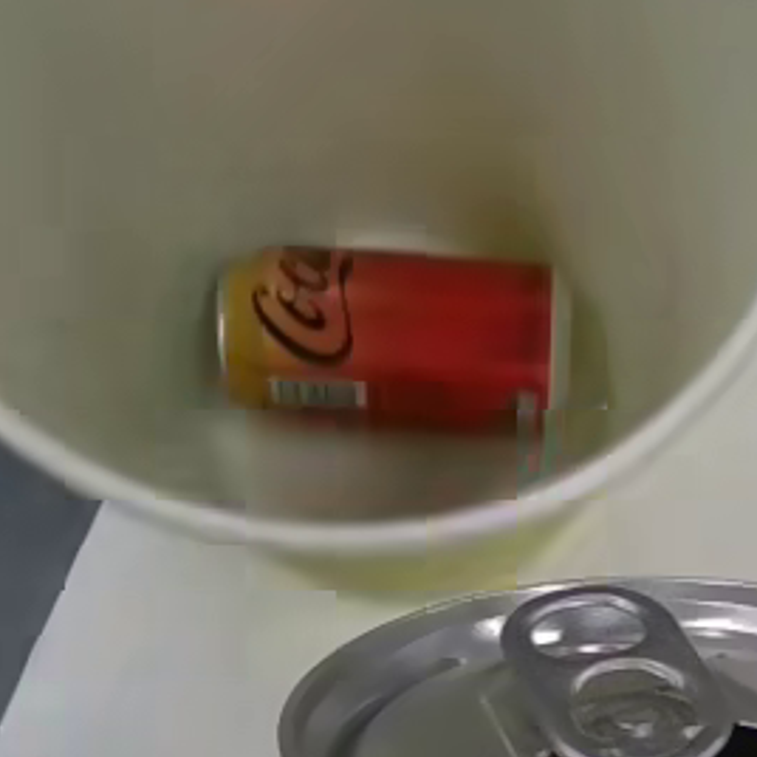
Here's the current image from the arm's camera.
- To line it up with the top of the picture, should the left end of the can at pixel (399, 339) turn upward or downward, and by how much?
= turn it 4° down
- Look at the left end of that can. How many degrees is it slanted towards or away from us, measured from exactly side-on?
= 4° away
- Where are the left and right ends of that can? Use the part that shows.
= (219, 326) and (567, 352)
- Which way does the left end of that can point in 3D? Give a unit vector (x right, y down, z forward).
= [-1.00, -0.04, 0.09]
